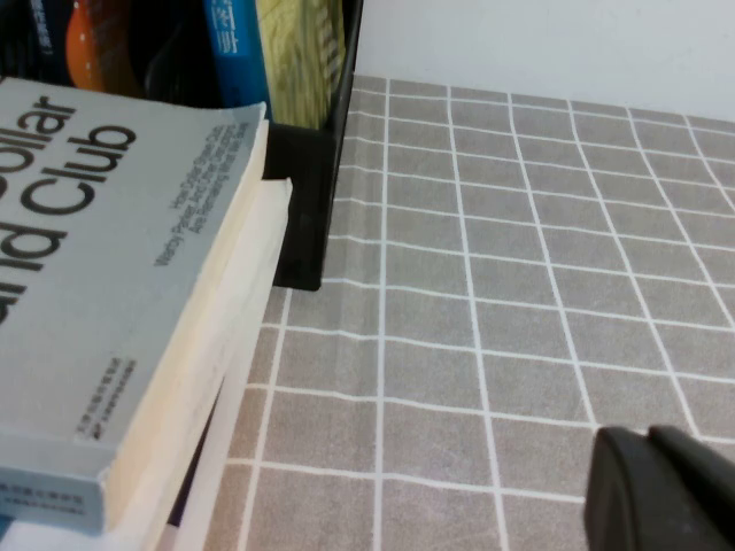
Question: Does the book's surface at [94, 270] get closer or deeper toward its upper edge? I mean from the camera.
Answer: deeper

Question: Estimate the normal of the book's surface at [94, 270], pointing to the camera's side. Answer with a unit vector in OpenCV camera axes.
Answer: [0.13, -0.76, -0.64]

